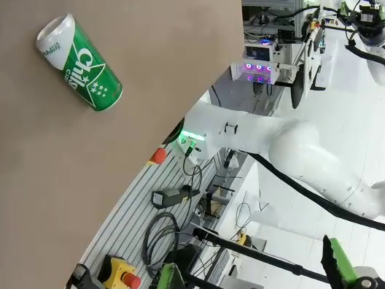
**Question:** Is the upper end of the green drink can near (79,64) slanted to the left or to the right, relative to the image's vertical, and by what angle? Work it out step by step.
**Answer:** Ends: upper (48,23); lower (112,104)
Result: 38° left

